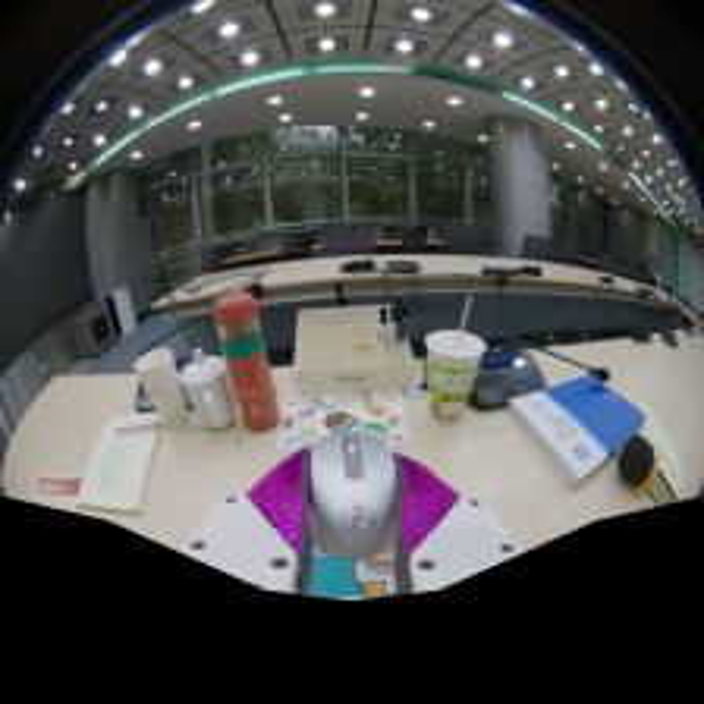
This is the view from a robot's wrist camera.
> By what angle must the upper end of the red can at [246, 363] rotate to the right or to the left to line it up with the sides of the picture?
Turn it 14 degrees to the right
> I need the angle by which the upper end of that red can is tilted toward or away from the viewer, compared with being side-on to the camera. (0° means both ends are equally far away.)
23 degrees toward the viewer
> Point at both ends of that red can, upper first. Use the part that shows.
[231, 294] and [266, 430]
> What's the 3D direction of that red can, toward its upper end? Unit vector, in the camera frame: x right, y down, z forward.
[-0.09, -0.91, -0.40]
